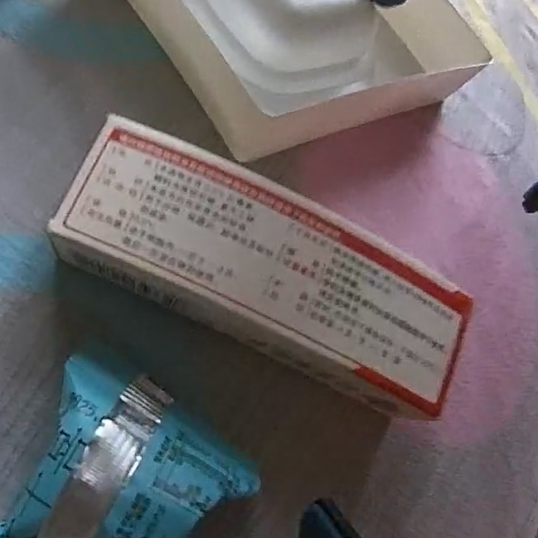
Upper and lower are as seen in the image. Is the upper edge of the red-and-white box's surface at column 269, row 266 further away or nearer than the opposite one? Further away.
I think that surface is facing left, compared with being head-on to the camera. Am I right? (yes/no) No.
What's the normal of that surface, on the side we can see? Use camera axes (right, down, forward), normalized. (0.27, -0.26, -0.93)
